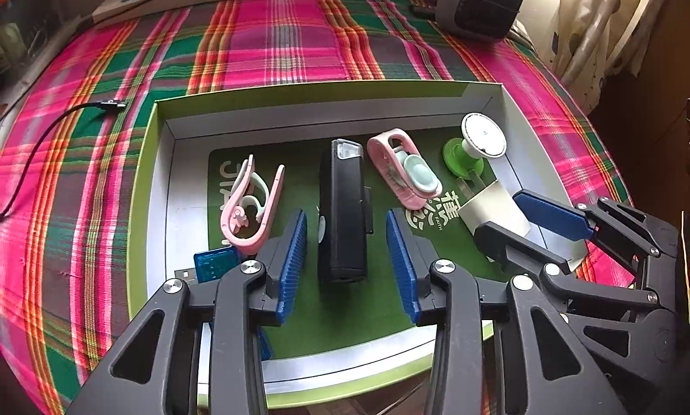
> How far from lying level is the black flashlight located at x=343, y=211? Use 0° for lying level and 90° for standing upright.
2°
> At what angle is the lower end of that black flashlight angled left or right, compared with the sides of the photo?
1° right
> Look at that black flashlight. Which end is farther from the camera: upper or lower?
upper
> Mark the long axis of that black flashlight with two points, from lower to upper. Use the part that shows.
x=345, y=284 and x=341, y=138
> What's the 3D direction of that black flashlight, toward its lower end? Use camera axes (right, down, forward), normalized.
(0.03, 0.93, -0.37)
